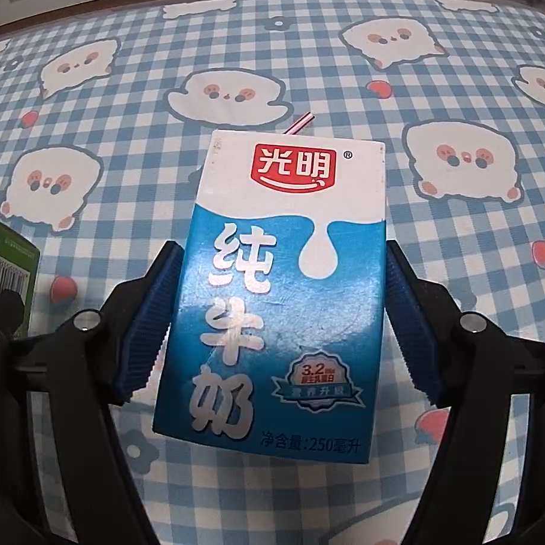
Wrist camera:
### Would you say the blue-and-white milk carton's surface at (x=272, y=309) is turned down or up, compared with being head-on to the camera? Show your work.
Normal (right, down, forward): (-0.08, -0.25, -0.97)
Result: Up.

